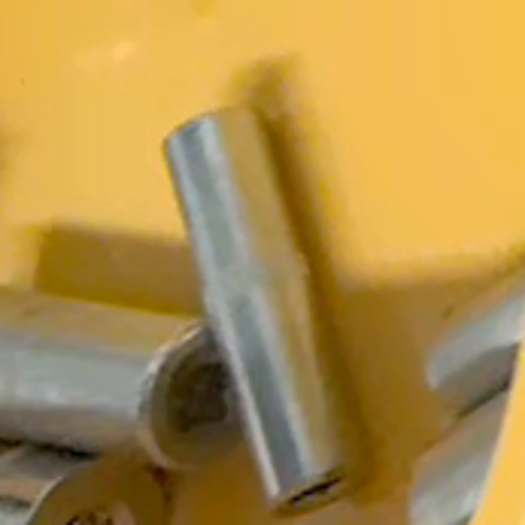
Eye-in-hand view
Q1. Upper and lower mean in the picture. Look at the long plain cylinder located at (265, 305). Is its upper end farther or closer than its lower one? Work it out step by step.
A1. Ends: upper (215, 108); lower (315, 504)
Axis, lower to upper (right, down, forward): x=-0.26, y=-0.90, z=0.36
Result: Farther

